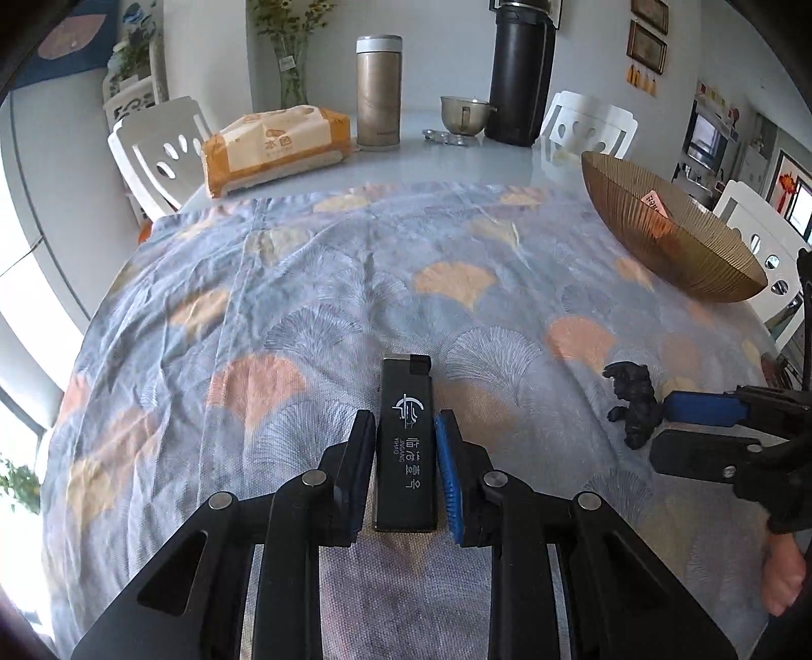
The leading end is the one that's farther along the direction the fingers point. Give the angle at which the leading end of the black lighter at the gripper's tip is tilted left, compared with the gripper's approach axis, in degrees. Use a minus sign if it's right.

-2

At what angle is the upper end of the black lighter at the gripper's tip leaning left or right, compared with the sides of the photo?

Right by 1 deg

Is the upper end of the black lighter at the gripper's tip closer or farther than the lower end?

Farther

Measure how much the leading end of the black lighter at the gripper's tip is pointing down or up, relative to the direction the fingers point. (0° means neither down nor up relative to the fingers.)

Up by 32 deg

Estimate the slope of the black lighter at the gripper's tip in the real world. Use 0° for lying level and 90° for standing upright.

2 deg

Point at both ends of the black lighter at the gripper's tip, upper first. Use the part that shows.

(407, 354) and (404, 532)

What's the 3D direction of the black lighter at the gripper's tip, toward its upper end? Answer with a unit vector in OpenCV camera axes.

x=0.01, y=-0.71, z=0.70

